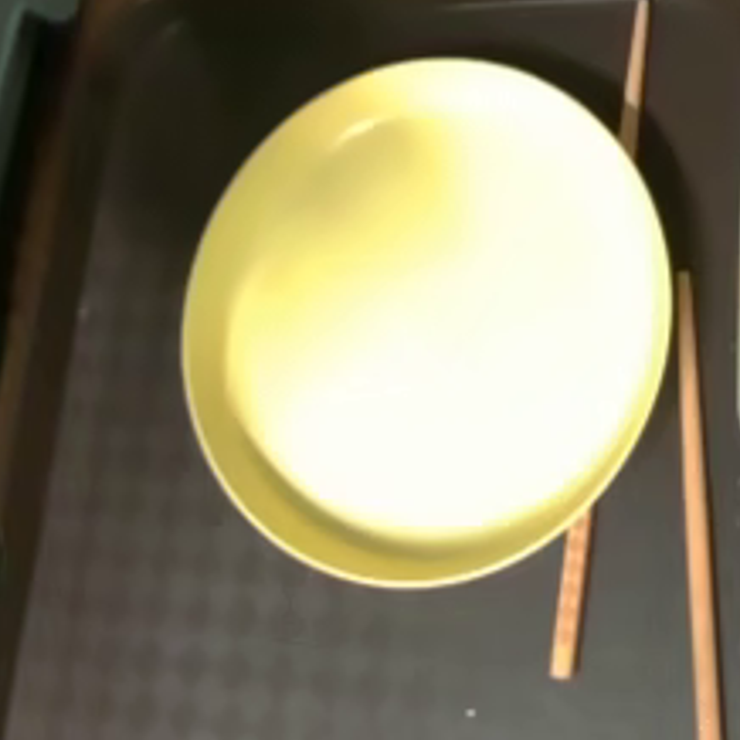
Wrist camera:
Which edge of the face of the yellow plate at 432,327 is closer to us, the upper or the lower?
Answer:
The lower edge.
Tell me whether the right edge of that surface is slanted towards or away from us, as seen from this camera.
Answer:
Towards us.
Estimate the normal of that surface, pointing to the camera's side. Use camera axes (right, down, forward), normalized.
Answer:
x=-0.41, y=-0.11, z=-0.90
